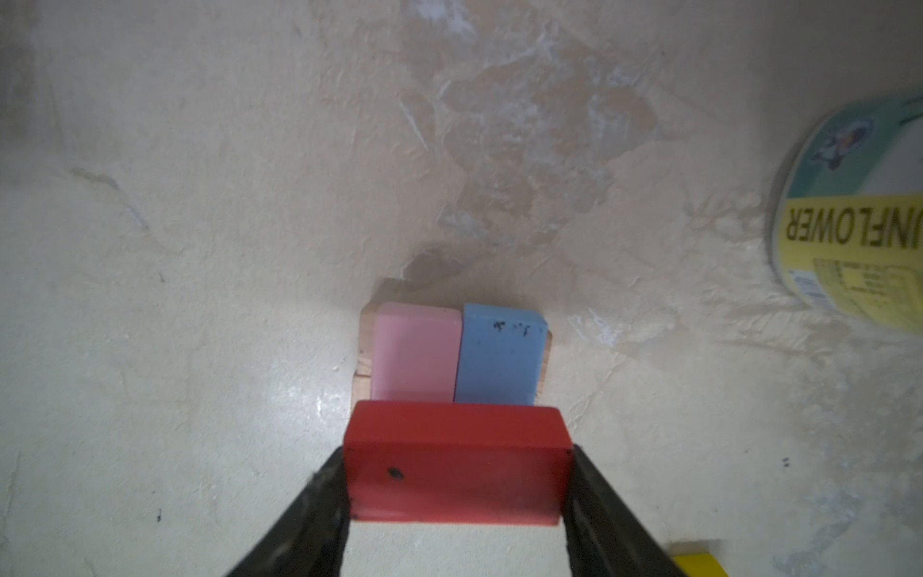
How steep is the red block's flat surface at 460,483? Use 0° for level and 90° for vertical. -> 3 deg
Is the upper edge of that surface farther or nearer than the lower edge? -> nearer
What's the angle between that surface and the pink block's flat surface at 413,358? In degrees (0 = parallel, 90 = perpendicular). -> 4 deg
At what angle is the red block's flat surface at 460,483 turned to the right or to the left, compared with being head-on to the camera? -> 2 deg right
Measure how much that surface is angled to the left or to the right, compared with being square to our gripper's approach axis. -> 0 deg
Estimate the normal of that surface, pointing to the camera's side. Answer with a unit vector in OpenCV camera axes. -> [0.03, 0.27, -0.96]
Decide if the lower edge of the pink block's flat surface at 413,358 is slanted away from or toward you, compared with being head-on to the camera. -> away
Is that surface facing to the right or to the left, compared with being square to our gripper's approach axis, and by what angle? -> 1 deg right
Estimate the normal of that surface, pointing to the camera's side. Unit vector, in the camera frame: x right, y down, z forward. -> [0.04, 0.21, -0.98]
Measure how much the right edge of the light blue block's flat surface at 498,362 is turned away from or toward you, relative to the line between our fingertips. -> 1 deg away
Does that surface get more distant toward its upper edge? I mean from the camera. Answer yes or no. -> no
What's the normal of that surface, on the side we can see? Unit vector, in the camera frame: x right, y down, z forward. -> [0.04, 0.22, -0.98]
